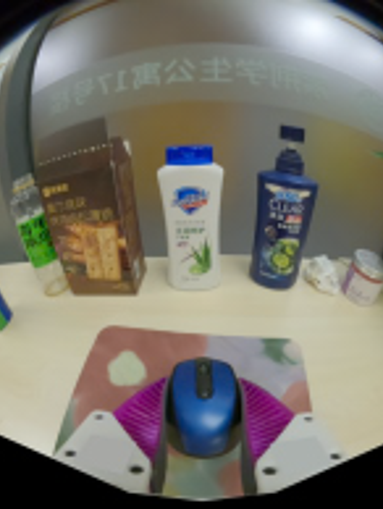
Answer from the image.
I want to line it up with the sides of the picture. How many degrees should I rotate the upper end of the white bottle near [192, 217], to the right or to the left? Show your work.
Ends: upper [189, 146]; lower [196, 289]
Result: Turn it 3 degrees right
